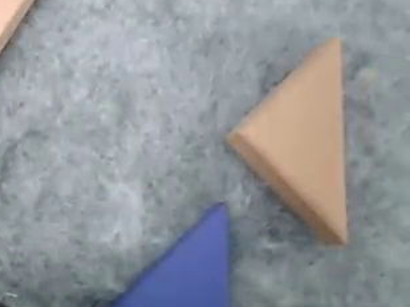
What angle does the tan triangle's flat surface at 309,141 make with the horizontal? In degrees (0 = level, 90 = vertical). 5 deg.
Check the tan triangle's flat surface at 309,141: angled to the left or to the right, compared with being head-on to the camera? Right.
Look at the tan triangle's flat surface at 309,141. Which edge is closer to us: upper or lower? Lower.
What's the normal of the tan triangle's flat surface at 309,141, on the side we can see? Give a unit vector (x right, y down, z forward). (0.41, -0.18, -0.90)
